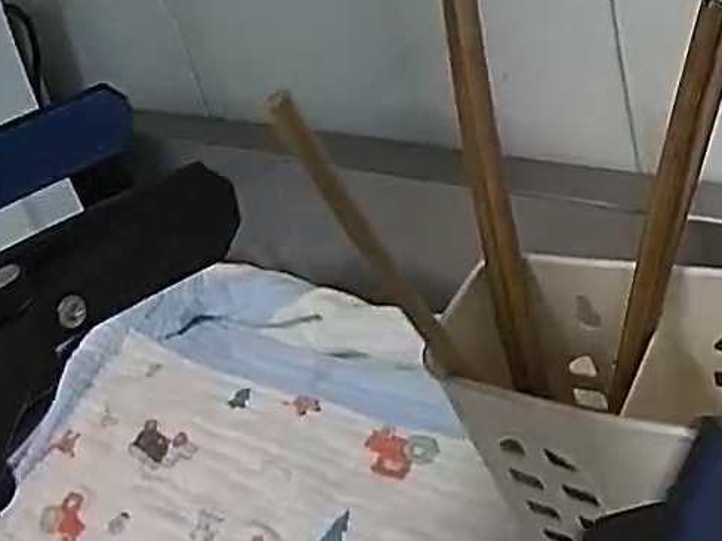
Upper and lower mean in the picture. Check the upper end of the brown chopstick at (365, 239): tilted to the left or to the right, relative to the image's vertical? To the left.
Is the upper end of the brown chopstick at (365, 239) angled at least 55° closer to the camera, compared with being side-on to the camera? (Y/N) N
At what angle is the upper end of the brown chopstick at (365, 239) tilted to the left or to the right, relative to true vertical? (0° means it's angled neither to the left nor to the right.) To the left by 11°.
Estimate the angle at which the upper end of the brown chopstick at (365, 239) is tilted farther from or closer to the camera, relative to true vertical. Closer to the camera by 6°.
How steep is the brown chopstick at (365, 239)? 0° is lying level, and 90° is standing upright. 78°.
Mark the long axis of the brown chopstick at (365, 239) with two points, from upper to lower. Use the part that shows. (272, 94) and (467, 379)
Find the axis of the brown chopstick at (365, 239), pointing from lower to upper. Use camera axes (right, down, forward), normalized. x=-0.49, y=-0.63, z=-0.61
